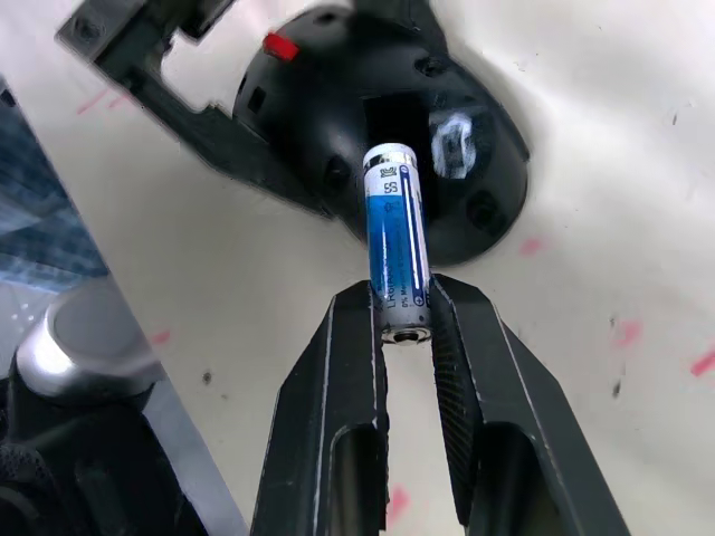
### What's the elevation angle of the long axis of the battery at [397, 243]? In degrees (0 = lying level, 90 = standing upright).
16°

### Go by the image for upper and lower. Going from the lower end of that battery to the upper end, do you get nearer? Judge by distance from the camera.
no

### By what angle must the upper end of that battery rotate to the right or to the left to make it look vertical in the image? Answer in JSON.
{"turn": "right", "degrees": 7}

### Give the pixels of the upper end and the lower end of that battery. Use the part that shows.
[385, 143] and [408, 343]

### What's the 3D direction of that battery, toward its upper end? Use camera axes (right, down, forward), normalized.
(-0.05, -0.87, 0.48)

